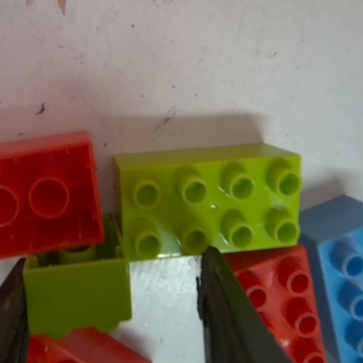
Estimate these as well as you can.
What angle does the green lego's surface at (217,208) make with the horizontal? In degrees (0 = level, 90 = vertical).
1°.
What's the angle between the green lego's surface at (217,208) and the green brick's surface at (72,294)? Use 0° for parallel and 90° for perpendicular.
4°.
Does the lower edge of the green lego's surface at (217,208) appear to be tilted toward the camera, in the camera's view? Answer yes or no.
No.
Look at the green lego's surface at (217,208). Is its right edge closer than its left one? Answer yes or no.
No.
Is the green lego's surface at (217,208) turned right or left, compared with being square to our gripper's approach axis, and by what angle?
3° right.
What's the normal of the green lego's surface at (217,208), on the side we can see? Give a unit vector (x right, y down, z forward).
[0.35, 0.30, -0.88]
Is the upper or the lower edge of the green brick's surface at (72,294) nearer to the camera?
The upper edge.
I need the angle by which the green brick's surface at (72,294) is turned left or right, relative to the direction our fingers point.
5° right.
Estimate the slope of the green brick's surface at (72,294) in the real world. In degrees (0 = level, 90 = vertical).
4°.
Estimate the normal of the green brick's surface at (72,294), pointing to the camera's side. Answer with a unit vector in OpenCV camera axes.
[0.38, 0.25, -0.89]
